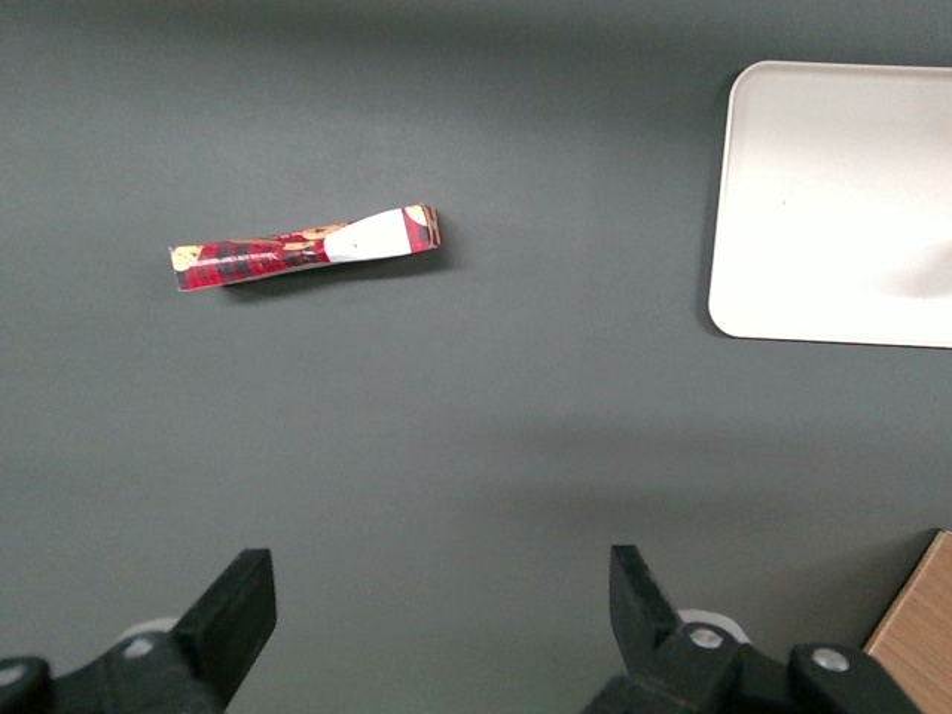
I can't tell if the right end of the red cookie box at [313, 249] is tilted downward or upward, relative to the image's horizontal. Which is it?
Up.
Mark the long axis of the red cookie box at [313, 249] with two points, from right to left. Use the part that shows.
[439, 226] and [174, 274]
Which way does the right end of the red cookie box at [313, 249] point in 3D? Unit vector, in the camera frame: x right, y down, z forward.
[0.99, -0.16, -0.06]
